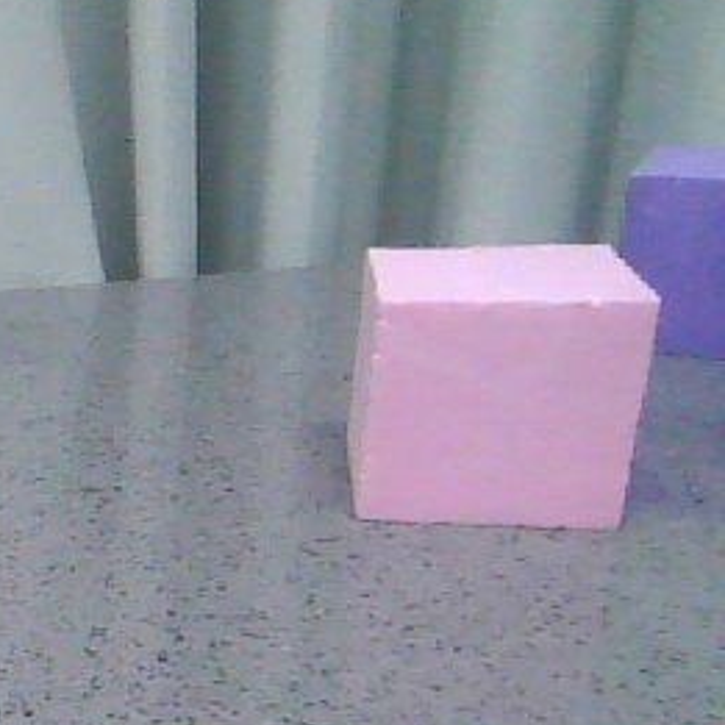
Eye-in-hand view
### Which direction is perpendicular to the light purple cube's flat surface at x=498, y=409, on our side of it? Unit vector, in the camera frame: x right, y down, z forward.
x=0.04, y=0.29, z=-0.96

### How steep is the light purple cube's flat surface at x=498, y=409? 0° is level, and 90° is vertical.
90°.

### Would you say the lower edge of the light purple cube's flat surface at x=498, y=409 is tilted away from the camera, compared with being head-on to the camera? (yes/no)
Yes.

